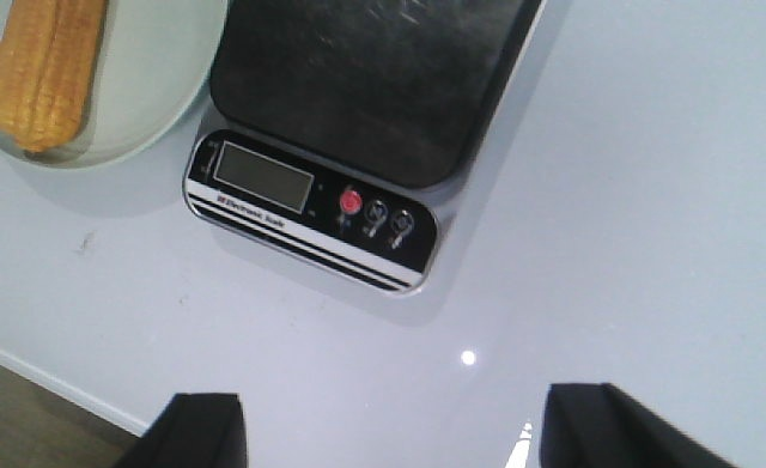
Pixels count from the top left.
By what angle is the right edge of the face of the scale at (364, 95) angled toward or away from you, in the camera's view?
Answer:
toward me by 16°
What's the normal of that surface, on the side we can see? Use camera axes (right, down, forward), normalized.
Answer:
(-0.24, 0.00, -0.97)
